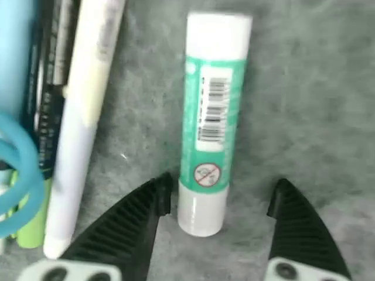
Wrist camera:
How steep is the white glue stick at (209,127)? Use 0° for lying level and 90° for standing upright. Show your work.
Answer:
Ends: upper (221,12); lower (198,236)
Axis, lower to upper (right, down, forward): [0.07, -0.92, -0.40]
Up: [-0.02, 0.40, -0.92]
Result: 0 degrees
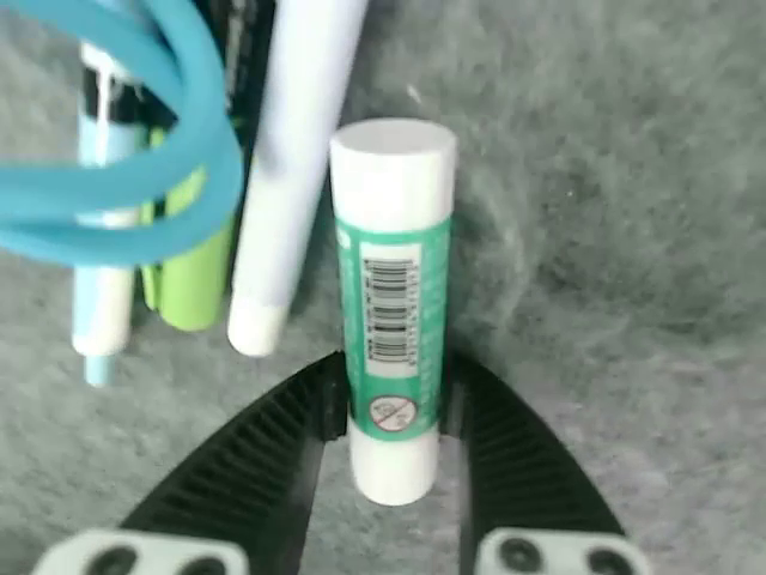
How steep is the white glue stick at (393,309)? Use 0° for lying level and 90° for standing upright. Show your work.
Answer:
Ends: upper (393,119); lower (393,504)
Axis, lower to upper (right, down, forward): [-0.01, -0.85, -0.52]
Up: [-0.06, 0.54, -0.84]
Result: 1 degree
